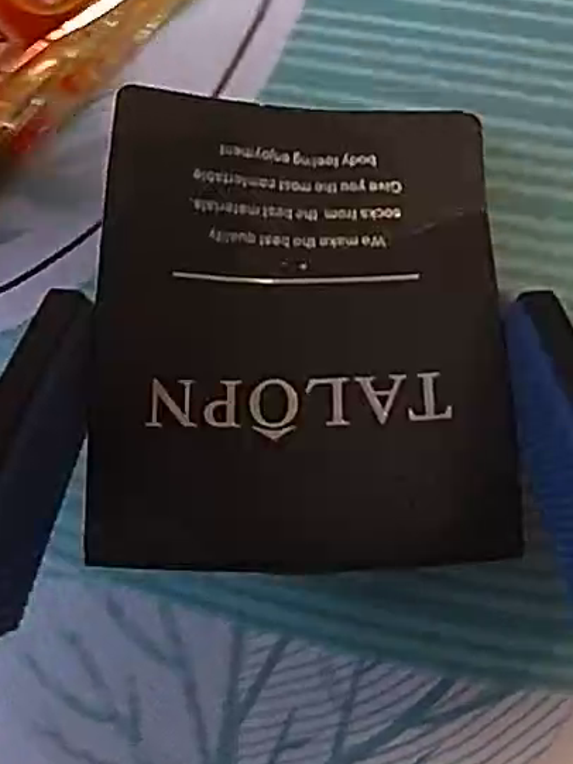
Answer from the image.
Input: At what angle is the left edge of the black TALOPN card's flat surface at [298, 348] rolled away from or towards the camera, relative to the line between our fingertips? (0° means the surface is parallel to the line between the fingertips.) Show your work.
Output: Normal (right, down, forward): x=0.05, y=-0.16, z=-0.99
Line between the fingertips: x=1.00, y=0.01, z=-0.02
Result: 4 deg towards.
